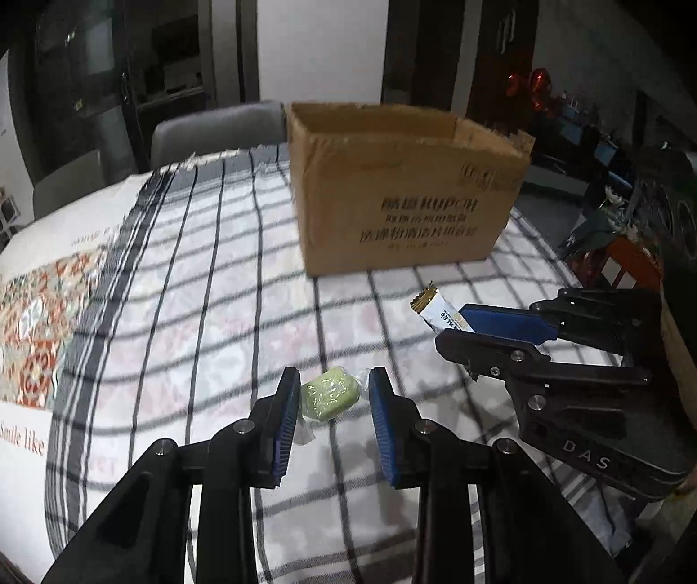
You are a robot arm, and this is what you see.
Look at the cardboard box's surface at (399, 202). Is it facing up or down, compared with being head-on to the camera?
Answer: down
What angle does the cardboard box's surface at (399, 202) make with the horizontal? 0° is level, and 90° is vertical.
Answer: 88°
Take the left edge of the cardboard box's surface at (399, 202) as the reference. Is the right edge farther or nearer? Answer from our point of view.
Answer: farther
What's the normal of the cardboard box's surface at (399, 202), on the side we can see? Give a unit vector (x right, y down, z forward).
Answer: [0.22, 0.76, -0.61]
